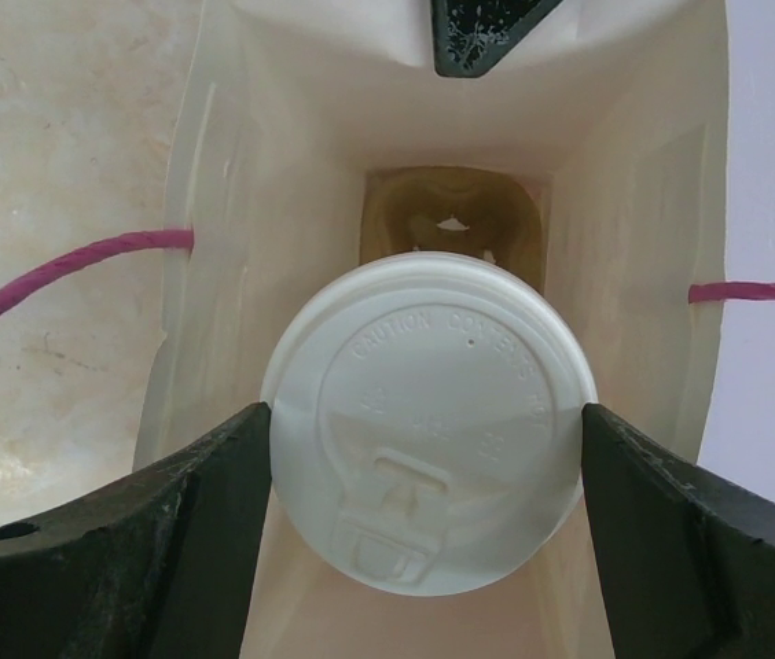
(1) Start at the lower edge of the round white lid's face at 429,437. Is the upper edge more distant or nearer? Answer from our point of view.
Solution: nearer
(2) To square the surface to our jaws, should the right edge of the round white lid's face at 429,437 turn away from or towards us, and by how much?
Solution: turn it 1 degree away from us
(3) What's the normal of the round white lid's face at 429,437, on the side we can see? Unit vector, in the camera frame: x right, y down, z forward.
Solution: [-0.11, 0.08, -0.99]
